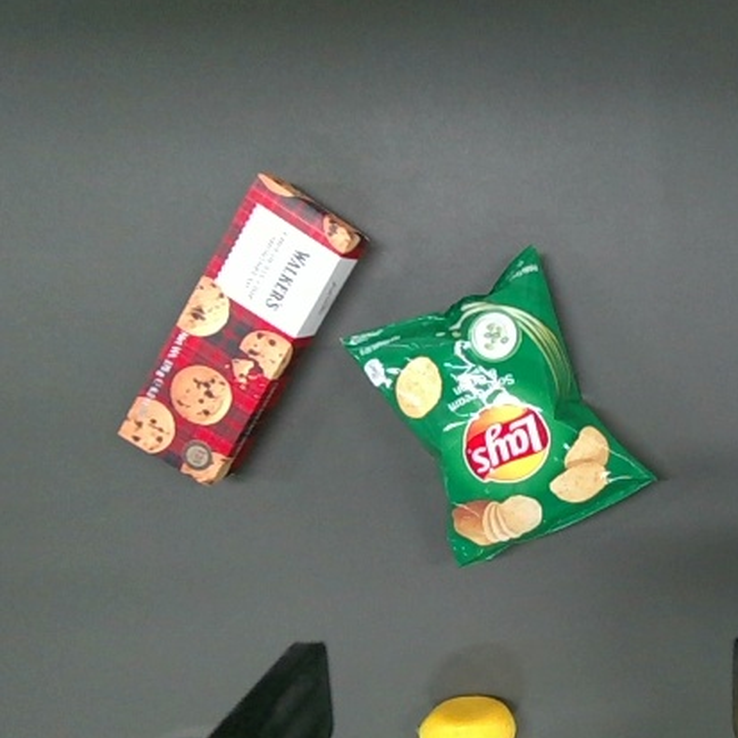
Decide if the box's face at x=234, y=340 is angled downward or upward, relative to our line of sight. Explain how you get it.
Normal (right, down, forward): (-0.25, 0.17, -0.95)
Result: Downward.
